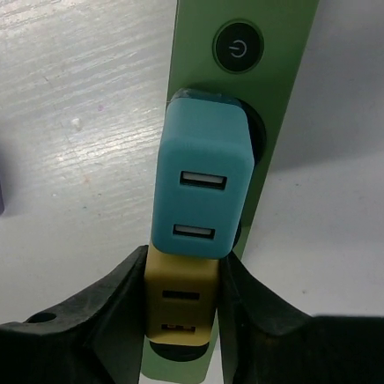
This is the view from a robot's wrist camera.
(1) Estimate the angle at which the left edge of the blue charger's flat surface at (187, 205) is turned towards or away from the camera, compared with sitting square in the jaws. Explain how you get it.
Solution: Normal (right, down, forward): x=-0.06, y=0.49, z=-0.87
Line between the fingertips: x=1.00, y=0.00, z=-0.02
Result: 2° away
